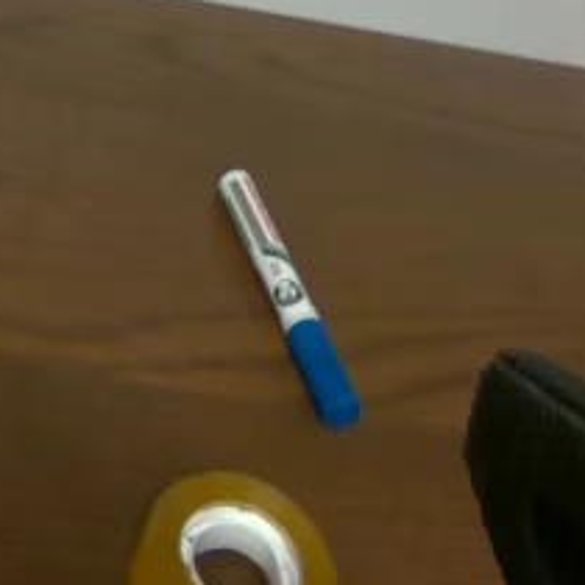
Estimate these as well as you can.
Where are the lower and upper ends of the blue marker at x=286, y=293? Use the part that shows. x=348, y=425 and x=229, y=171
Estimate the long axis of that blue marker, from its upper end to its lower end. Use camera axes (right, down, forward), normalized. x=0.32, y=0.71, z=-0.63
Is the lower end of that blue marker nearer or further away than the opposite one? nearer
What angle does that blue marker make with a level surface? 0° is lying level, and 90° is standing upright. 2°
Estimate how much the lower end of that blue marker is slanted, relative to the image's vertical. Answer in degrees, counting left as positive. -25
